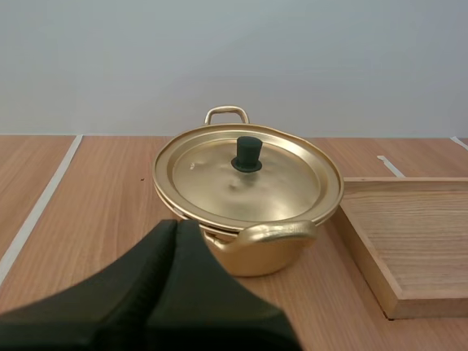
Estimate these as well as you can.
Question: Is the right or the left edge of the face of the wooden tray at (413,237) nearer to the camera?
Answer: Left.

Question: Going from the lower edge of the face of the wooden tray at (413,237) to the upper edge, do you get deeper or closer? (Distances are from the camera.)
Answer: Deeper.

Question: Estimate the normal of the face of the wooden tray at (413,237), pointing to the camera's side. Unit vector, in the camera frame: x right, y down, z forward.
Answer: [0.08, -0.82, -0.56]

